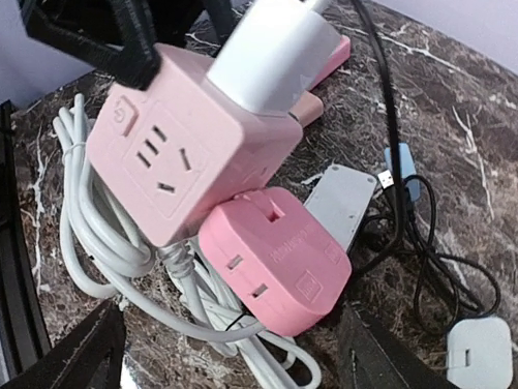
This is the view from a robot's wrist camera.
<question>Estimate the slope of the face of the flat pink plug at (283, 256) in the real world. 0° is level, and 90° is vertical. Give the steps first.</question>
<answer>Normal (right, down, forward): x=0.57, y=-0.67, z=-0.48
Up: x=-0.09, y=-0.58, z=-0.81
Result: 43°</answer>
